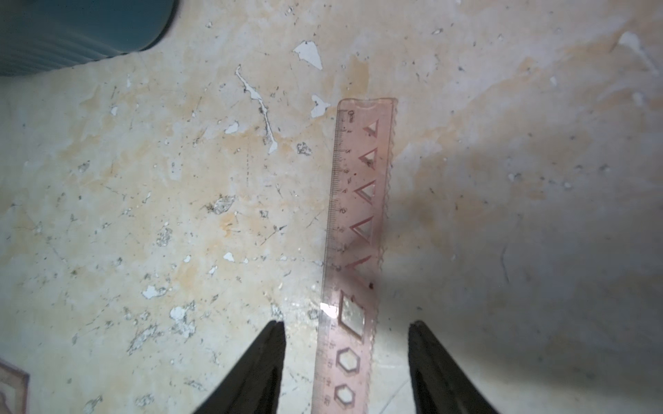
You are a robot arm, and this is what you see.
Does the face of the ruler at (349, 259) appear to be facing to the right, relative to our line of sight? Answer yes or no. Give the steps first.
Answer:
Normal (right, down, forward): x=-0.32, y=0.05, z=-0.95
Result: no
